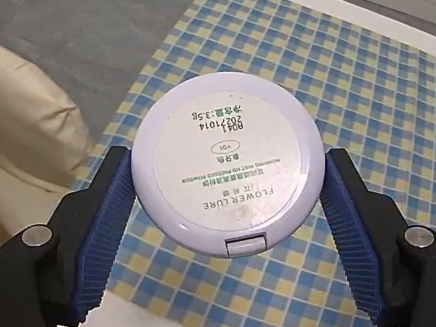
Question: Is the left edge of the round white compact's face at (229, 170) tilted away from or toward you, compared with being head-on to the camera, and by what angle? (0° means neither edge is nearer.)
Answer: Away from me by 1°.

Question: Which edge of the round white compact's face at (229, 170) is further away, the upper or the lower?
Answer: The upper edge.

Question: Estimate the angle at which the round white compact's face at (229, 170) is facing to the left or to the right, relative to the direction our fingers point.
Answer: To the left by 3°.

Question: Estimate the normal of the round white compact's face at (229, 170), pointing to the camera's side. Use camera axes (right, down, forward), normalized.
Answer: x=-0.04, y=-0.25, z=-0.97

